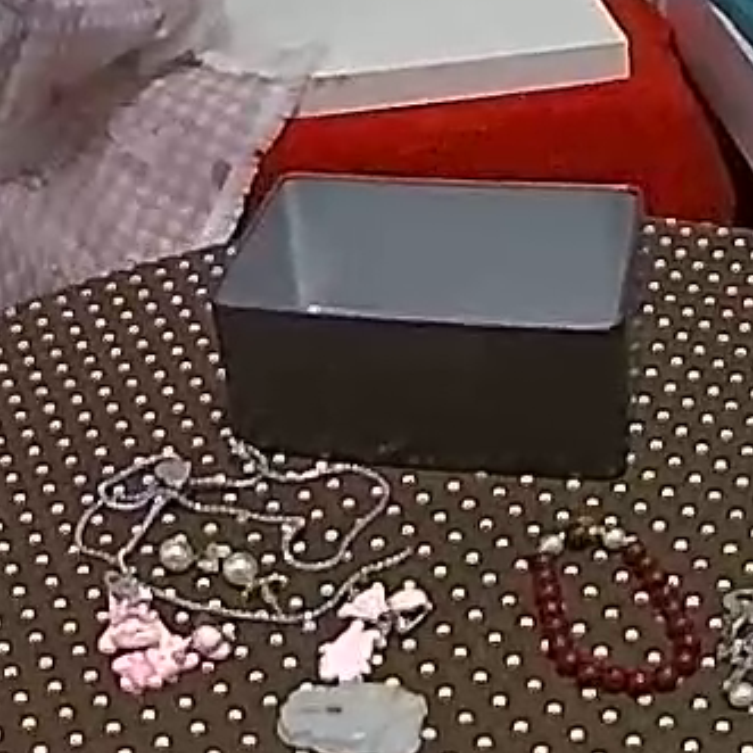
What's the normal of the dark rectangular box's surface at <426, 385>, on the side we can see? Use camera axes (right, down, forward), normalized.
[-0.24, 0.61, -0.76]

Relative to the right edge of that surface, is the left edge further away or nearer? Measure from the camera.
further away

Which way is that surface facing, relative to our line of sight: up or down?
down

